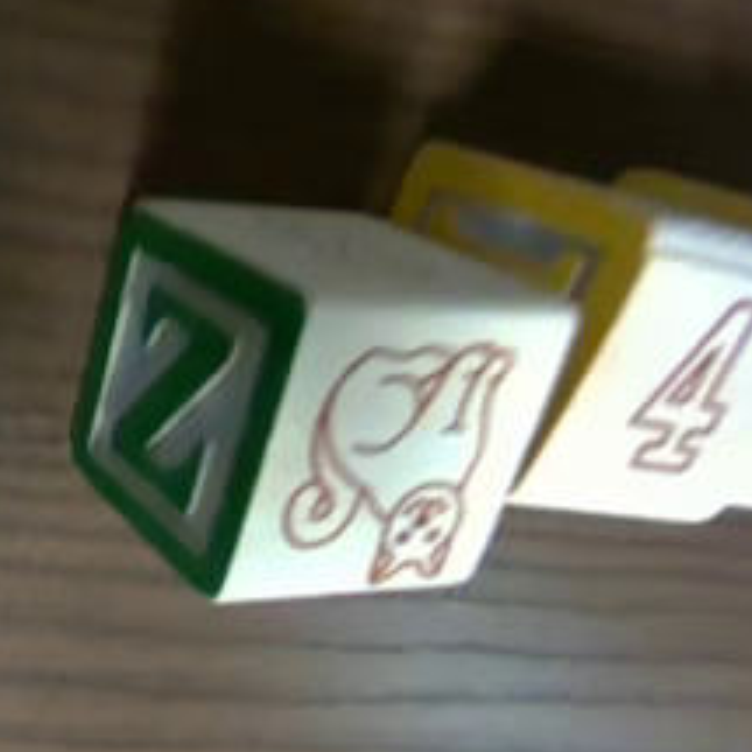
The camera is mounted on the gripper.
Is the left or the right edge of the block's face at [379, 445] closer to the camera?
the left edge
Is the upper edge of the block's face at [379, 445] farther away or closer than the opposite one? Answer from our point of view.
closer
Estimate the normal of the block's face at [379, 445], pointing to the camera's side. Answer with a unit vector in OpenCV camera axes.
(0.60, 0.40, -0.69)
